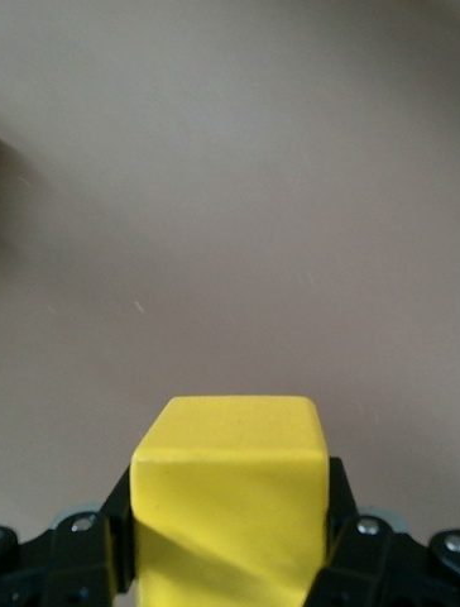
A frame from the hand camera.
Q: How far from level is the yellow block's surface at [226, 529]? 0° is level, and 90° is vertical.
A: 7°
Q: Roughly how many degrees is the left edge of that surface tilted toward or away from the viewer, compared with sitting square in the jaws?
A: toward the viewer by 1°
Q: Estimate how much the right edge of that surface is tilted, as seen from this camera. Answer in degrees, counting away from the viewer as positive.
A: -4
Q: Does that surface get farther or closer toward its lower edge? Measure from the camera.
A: farther
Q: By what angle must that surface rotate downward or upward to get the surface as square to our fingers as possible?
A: 0°
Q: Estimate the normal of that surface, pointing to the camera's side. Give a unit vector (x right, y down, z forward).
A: (-0.06, 0.11, -0.99)
